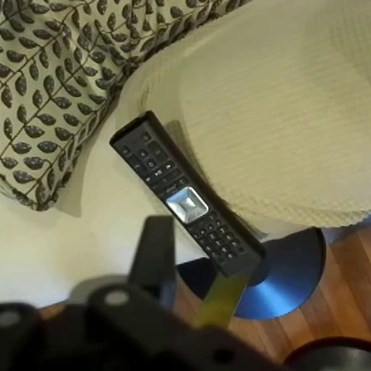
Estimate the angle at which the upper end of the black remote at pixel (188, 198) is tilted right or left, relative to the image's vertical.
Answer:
39 degrees left
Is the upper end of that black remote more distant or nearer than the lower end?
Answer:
nearer
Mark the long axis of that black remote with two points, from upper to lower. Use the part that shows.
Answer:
(127, 123) and (250, 274)
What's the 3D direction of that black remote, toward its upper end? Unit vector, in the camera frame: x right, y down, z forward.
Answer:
x=-0.60, y=-0.74, z=-0.30
